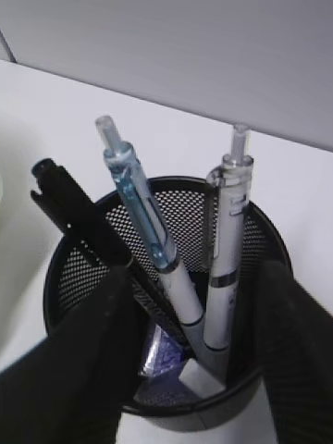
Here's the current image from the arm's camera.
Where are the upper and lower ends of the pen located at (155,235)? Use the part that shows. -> (101,117) and (210,354)
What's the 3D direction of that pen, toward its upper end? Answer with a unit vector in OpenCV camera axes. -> (-0.30, -0.71, -0.64)
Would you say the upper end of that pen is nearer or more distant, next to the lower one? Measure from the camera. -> Nearer.
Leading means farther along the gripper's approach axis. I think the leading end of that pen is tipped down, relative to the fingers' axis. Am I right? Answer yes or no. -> Yes.
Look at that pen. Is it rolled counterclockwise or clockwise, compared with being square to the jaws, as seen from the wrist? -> Counterclockwise.
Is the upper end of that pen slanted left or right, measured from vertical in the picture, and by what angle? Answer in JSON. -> {"direction": "left", "degrees": 25}
